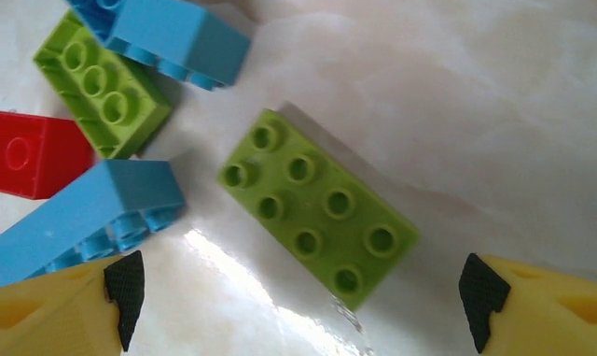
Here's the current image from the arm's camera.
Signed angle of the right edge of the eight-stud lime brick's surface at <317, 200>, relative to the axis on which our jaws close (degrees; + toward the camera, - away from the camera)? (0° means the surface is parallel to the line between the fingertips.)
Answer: 18
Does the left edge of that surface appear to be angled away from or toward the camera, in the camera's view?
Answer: Away.
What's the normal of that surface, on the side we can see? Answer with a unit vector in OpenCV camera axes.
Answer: x=-0.31, y=-0.01, z=-0.95
